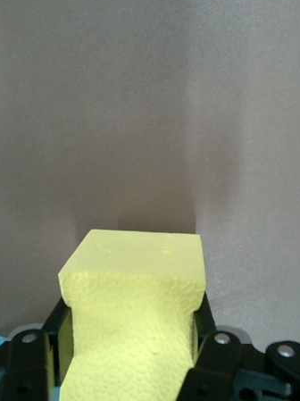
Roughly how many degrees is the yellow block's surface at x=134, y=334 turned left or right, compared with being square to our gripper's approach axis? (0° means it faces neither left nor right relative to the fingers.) 2 deg left
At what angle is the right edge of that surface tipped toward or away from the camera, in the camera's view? 7 deg toward the camera
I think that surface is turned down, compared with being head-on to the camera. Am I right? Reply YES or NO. YES
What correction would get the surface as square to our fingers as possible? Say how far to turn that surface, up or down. turn it 3 deg up
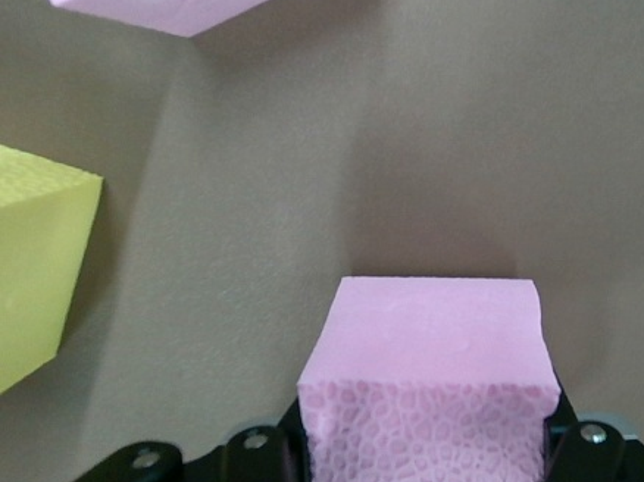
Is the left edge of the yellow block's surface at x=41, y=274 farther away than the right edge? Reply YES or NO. NO
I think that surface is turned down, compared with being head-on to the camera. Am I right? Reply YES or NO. YES
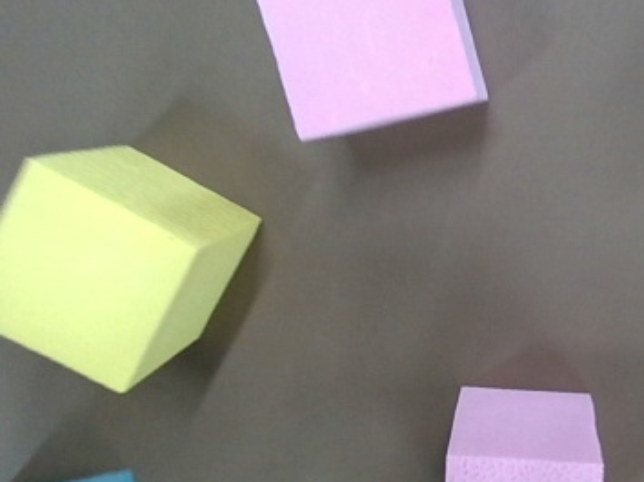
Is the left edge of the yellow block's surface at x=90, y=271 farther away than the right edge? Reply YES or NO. YES
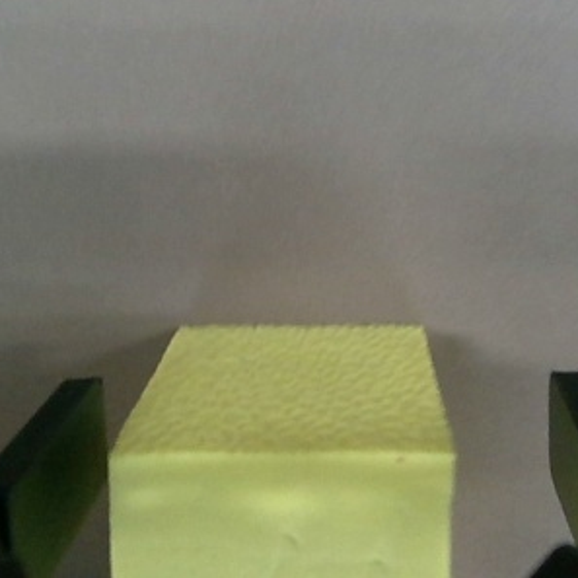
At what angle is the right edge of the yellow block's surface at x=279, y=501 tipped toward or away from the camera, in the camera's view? 3 deg toward the camera
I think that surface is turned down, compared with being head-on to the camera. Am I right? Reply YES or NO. YES
